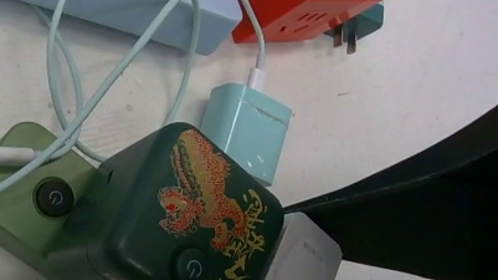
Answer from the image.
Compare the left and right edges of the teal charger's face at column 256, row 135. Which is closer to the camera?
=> The left edge.
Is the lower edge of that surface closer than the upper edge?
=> Yes.
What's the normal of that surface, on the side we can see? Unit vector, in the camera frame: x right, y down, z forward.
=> (0.61, -0.10, -0.78)
